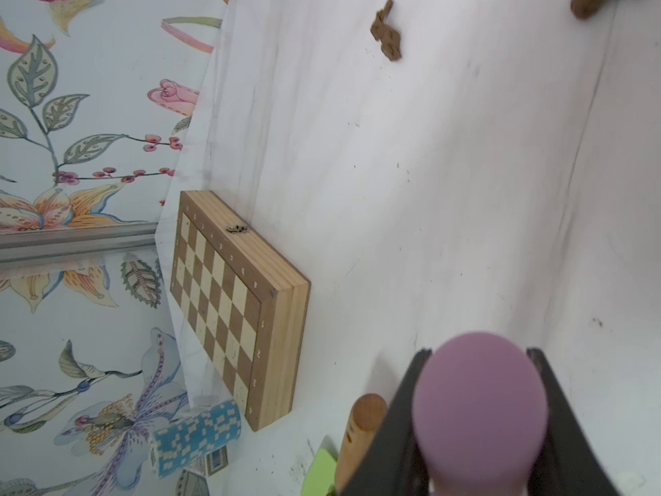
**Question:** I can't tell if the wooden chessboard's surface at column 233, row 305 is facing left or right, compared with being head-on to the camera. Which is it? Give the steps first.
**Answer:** Normal (right, down, forward): x=-0.84, y=0.11, z=-0.53
Result: left

